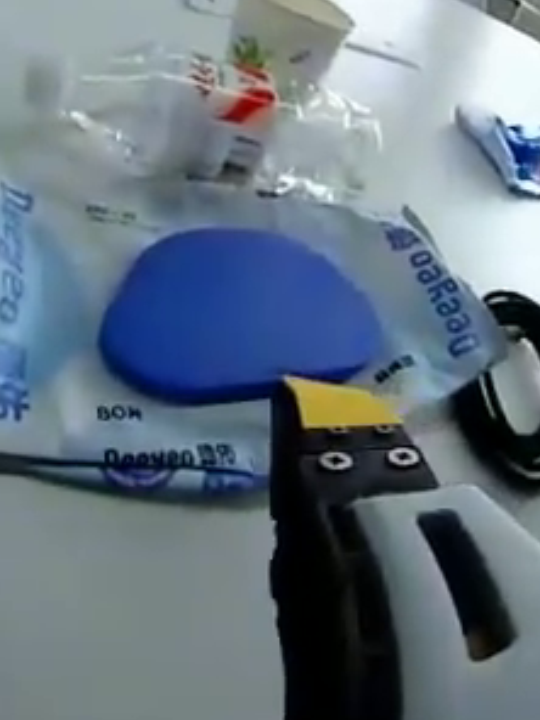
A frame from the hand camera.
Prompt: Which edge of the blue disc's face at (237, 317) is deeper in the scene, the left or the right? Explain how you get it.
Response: Normal (right, down, forward): [0.39, -0.49, -0.78]
Result: the right edge

